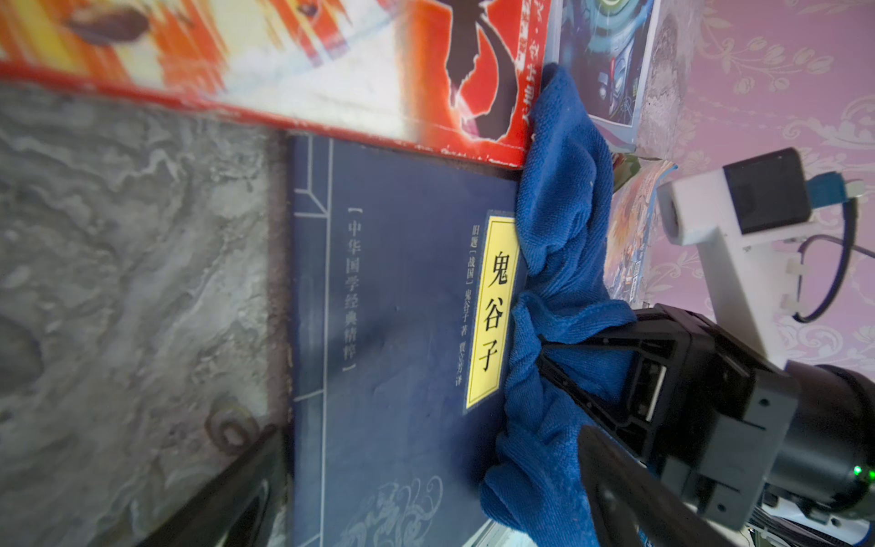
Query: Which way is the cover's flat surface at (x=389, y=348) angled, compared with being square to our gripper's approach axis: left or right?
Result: right
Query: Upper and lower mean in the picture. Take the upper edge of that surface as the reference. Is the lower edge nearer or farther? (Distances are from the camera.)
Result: farther
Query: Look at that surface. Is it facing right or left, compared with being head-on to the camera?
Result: right
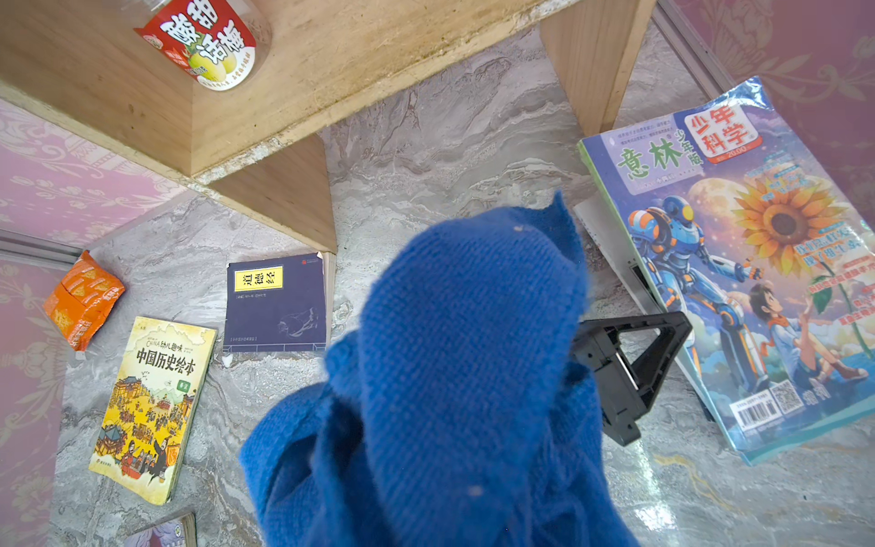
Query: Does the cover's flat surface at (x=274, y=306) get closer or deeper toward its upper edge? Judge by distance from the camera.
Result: deeper
